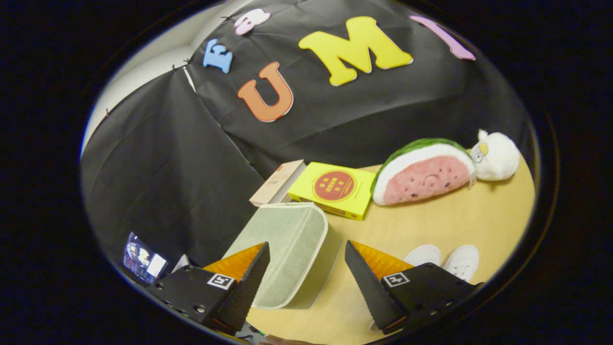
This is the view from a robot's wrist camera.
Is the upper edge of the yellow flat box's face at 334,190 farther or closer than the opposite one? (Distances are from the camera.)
Farther.
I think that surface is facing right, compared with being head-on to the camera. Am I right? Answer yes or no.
No.
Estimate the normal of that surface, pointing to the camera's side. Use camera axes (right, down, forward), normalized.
[-0.26, -0.68, -0.69]
